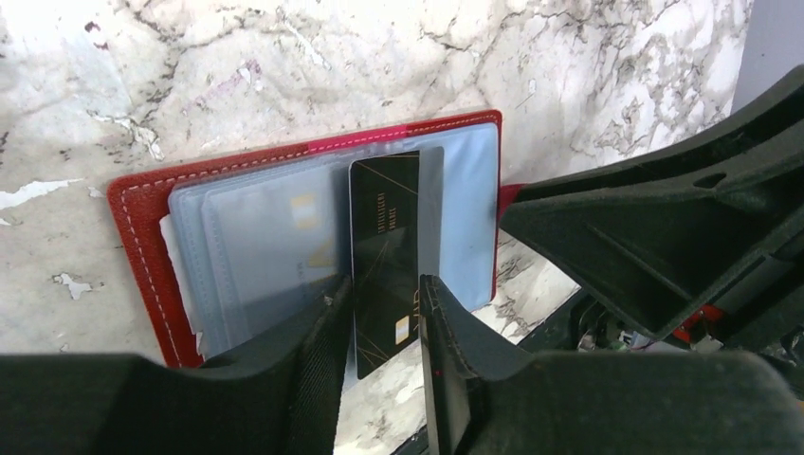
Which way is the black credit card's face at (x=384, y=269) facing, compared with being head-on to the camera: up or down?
down
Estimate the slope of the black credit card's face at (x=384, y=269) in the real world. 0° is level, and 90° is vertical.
3 degrees
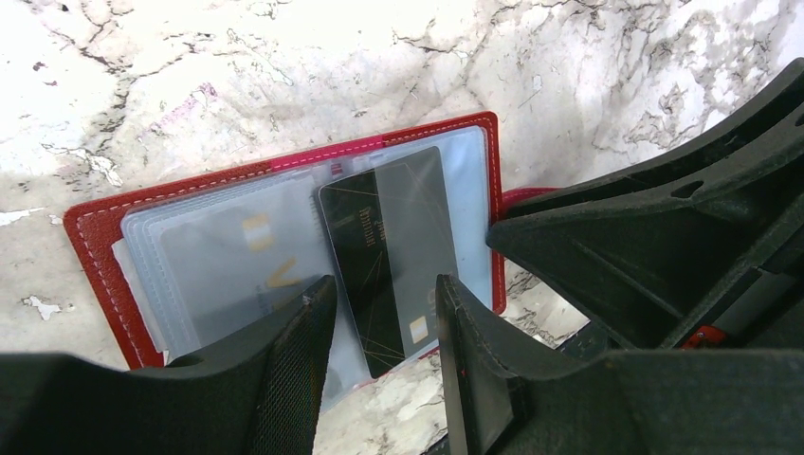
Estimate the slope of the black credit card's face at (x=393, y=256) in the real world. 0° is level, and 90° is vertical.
2 degrees
